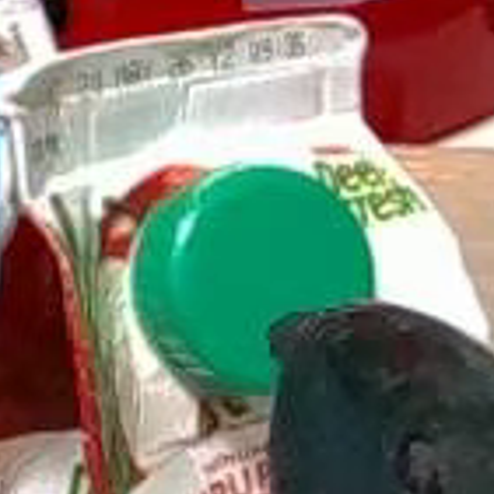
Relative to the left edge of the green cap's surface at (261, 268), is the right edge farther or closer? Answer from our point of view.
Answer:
farther
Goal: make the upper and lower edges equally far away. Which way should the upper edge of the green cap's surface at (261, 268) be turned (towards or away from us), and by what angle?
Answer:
turn it 2 degrees towards us
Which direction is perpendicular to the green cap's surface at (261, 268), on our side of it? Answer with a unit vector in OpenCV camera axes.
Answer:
[0.51, -0.04, -0.86]
